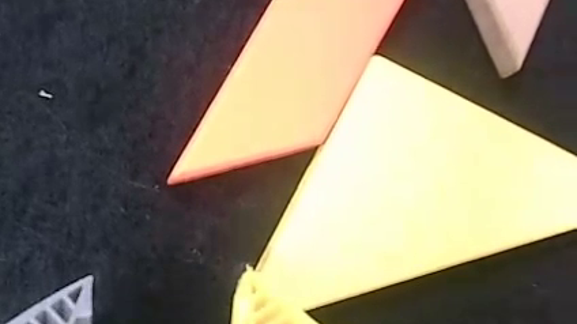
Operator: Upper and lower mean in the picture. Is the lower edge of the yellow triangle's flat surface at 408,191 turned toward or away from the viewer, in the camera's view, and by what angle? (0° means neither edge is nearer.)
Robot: toward the viewer by 7 deg
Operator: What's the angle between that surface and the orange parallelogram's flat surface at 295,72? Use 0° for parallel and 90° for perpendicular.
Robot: 1 deg
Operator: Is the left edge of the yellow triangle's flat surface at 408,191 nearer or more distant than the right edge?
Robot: nearer
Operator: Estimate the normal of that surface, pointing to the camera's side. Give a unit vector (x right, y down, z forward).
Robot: (0.22, -0.16, -0.96)
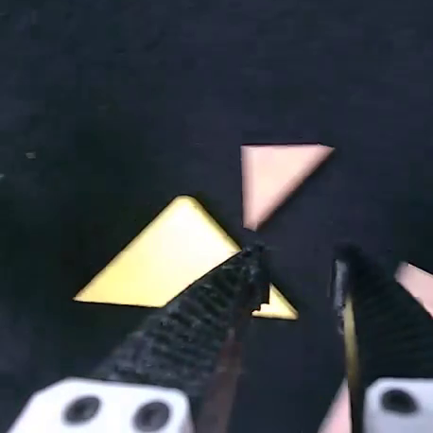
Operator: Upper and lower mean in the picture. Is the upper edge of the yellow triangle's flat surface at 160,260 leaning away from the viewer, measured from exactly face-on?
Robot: no
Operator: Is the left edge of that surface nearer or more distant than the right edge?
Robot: more distant
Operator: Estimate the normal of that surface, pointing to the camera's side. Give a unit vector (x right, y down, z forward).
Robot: (-0.31, 0.09, -0.95)
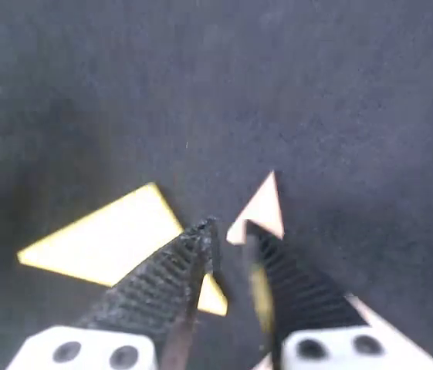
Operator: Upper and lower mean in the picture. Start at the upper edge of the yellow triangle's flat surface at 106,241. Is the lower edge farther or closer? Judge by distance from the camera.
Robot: farther
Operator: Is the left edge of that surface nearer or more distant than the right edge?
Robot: more distant
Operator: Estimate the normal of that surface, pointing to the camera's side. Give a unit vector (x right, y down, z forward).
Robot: (-0.12, 0.18, -0.98)
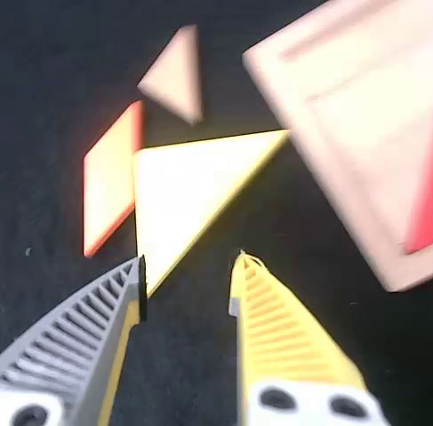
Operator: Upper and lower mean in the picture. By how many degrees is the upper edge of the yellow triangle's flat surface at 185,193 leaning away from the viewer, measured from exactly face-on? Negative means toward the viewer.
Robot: 11
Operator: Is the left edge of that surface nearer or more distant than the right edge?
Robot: more distant
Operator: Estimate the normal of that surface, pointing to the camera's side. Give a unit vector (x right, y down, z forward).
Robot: (-0.14, -0.15, -0.98)
